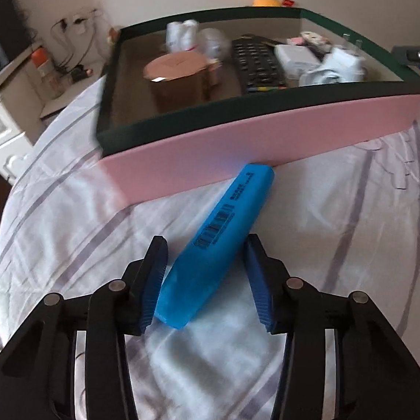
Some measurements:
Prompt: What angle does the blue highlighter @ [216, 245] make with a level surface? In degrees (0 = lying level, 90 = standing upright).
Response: 1 degree.

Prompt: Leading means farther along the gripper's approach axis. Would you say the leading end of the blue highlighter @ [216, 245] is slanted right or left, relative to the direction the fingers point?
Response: Right.

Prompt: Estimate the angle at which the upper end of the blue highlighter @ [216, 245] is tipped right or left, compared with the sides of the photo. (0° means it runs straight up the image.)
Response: 32 degrees right.

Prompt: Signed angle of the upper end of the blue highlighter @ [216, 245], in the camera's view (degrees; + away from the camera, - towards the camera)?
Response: 18

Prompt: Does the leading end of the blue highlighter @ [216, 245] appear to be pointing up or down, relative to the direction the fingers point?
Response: Up.

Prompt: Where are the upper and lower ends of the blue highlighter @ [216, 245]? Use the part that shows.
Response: [264, 163] and [164, 322]

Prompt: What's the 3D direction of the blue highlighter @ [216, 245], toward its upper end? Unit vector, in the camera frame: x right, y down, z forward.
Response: [0.51, -0.77, 0.37]

